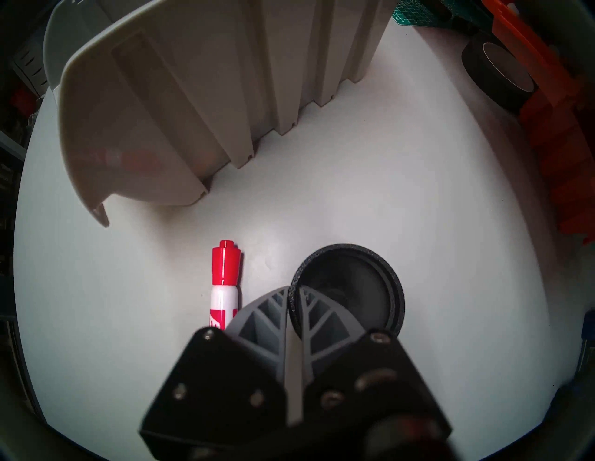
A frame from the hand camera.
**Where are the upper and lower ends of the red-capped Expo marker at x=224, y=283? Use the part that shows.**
x=226, y=240 and x=223, y=329

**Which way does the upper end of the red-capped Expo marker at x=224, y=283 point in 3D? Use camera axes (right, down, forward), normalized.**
[-0.03, -0.97, 0.24]

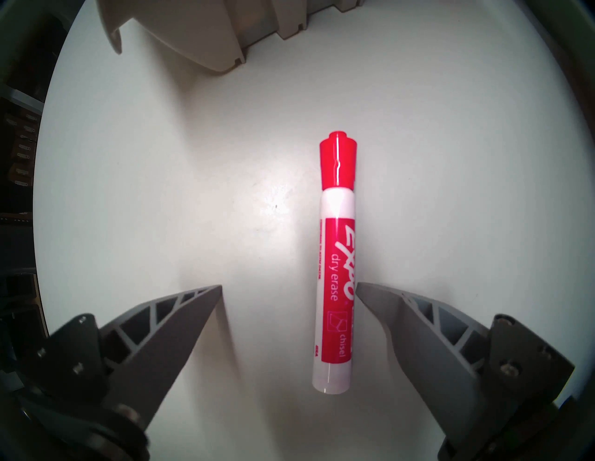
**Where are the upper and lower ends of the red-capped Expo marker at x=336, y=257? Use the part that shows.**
x=337, y=131 and x=330, y=393

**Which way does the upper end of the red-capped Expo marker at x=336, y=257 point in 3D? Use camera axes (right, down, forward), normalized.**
[0.03, -1.00, 0.07]

